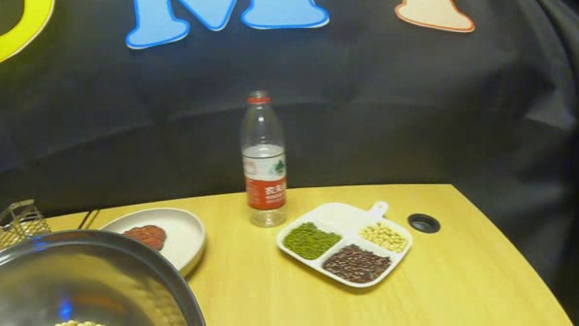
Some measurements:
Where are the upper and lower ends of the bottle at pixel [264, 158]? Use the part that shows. [259, 90] and [268, 226]
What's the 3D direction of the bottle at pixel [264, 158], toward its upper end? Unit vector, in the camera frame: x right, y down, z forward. [-0.02, -0.98, -0.17]
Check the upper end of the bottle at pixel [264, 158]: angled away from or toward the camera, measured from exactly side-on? Toward the camera.
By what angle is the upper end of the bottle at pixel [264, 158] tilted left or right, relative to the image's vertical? Left by 4°.
